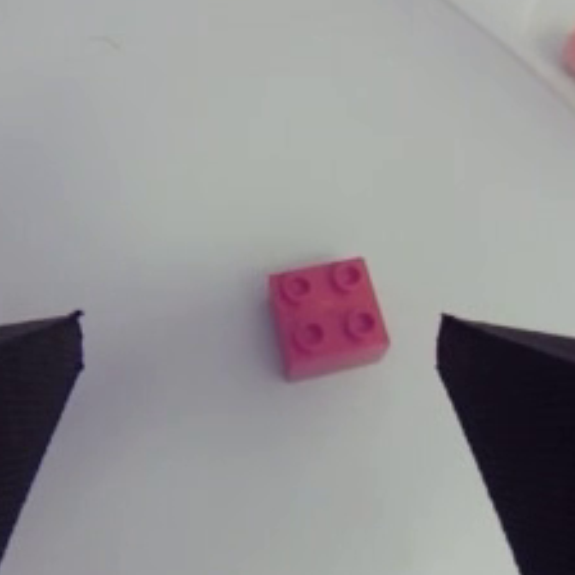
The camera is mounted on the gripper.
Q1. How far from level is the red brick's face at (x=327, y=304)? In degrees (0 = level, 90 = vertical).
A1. 4 deg

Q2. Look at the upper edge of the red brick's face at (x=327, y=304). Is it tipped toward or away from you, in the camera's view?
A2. away

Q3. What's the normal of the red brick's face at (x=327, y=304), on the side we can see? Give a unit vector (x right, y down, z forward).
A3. (-0.01, -0.35, -0.94)

